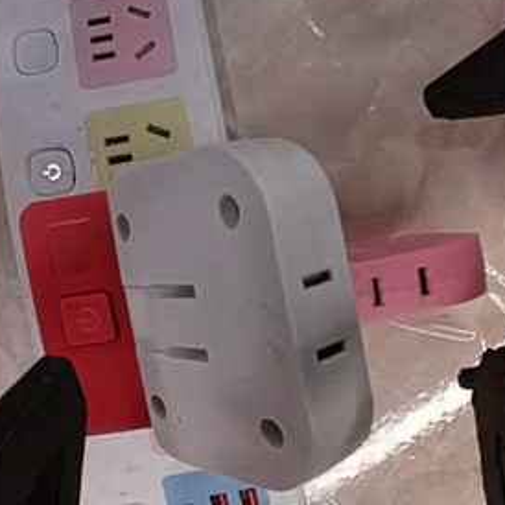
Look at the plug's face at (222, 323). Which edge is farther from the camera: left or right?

the left edge

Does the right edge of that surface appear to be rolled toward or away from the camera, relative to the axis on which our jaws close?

toward the camera

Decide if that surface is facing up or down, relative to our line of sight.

down

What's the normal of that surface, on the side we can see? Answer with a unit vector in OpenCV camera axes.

(-0.73, 0.23, -0.64)

